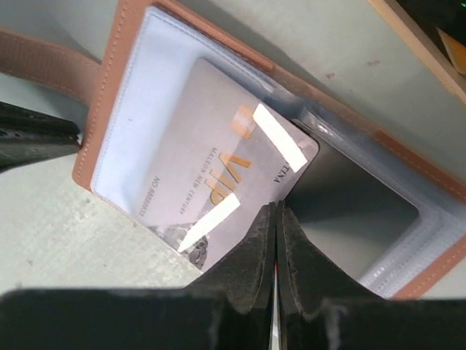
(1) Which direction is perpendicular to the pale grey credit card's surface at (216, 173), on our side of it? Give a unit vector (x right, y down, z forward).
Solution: [-0.46, 0.38, -0.81]
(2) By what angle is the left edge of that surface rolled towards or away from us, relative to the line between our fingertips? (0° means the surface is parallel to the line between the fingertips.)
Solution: 21° away from us
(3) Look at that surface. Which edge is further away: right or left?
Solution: the left edge
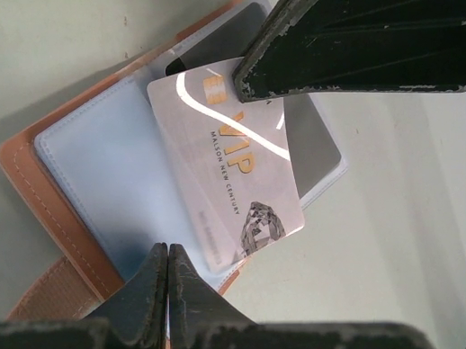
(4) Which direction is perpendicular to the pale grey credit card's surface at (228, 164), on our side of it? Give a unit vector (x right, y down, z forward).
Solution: [0.48, 0.07, -0.87]
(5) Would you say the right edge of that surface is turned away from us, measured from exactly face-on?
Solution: yes
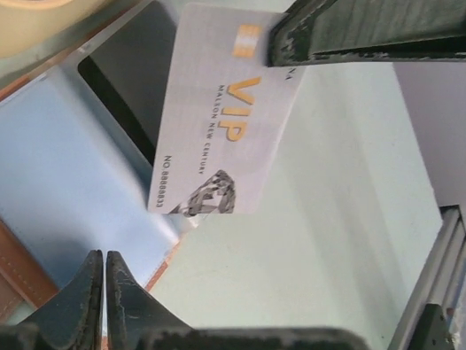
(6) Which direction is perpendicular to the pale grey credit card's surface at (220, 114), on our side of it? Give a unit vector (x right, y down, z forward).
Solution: [0.38, 0.47, -0.80]
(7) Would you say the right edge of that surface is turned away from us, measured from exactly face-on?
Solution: yes
